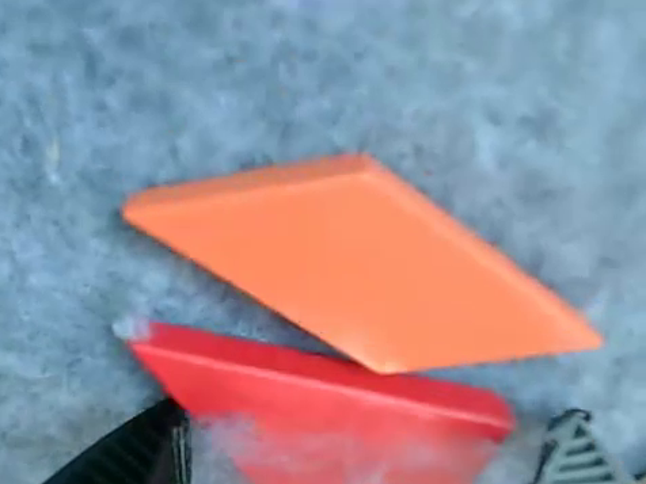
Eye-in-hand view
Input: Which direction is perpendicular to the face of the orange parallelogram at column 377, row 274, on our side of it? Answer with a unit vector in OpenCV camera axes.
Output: [0.13, 0.40, -0.91]
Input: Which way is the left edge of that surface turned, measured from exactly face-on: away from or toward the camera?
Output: Toward
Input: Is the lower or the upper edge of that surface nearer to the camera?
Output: Upper
